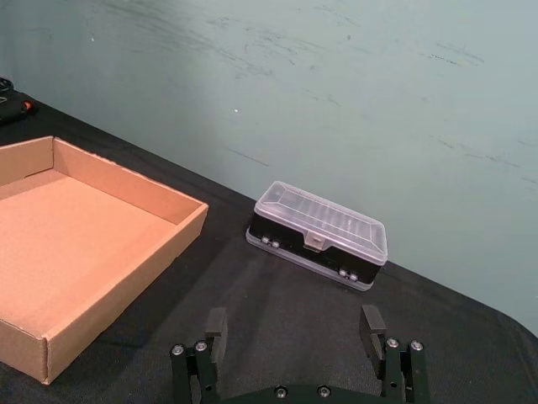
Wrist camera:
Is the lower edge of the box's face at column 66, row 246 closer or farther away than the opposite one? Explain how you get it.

Normal (right, down, forward): [0.31, -0.85, -0.43]
Result: closer

